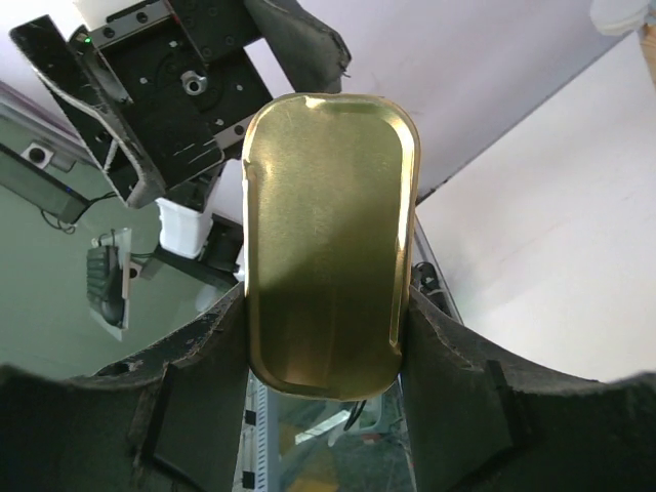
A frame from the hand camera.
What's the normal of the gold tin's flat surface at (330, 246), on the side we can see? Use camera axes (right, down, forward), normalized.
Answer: x=-0.08, y=0.20, z=-0.98
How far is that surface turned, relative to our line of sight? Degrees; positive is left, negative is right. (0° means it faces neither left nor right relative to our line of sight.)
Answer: 4
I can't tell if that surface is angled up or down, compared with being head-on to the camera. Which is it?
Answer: down
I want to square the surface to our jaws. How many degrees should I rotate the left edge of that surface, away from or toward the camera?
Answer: turn it toward the camera by 5°
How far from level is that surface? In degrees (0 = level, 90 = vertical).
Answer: 62°
